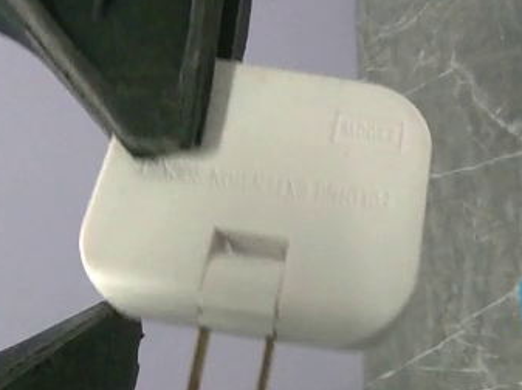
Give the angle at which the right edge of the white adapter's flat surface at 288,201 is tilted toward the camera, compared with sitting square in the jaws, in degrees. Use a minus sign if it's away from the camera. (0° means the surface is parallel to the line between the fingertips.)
-4
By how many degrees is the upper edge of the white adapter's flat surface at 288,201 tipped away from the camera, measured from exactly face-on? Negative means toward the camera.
22
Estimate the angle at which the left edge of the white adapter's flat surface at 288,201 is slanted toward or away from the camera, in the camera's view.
Away from the camera by 2°
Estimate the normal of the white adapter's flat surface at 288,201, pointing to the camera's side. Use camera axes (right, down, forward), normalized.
x=-0.07, y=-0.38, z=-0.92
